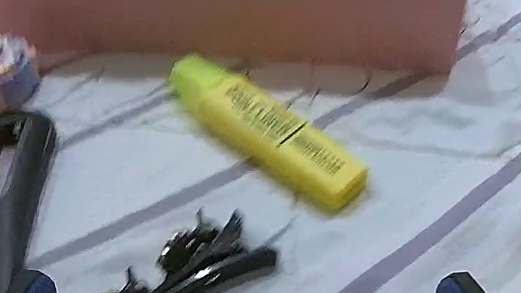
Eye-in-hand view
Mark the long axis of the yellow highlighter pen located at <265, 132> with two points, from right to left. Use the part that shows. <358, 200> and <172, 66>
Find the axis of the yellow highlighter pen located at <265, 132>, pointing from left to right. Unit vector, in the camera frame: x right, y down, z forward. (0.68, 0.51, -0.53)
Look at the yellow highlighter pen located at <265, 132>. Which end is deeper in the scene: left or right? The left end.
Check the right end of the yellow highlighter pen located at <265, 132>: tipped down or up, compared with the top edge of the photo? Down.
